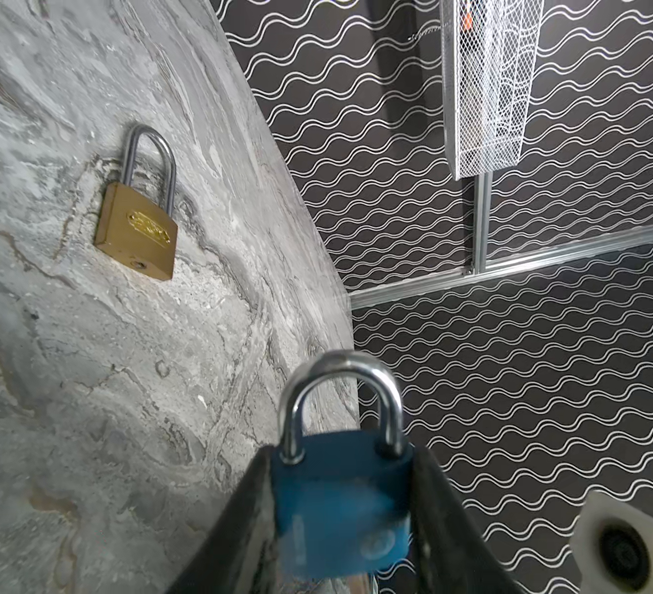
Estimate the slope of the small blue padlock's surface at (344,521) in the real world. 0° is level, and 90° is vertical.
80 deg.
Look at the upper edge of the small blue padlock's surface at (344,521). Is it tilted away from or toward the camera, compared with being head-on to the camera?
Toward.
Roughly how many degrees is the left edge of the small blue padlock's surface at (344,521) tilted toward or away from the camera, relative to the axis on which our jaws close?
Toward by 5 deg.
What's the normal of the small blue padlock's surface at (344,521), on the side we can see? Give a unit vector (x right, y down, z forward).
x=0.03, y=0.40, z=-0.92
